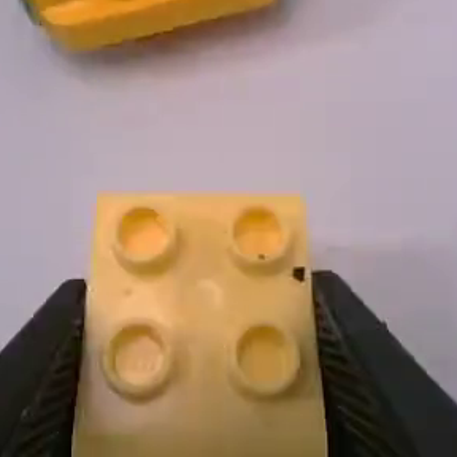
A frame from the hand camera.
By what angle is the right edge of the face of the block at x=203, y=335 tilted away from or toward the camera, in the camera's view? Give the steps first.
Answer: Normal (right, down, forward): (0.04, -0.27, -0.96)
Result: 0°
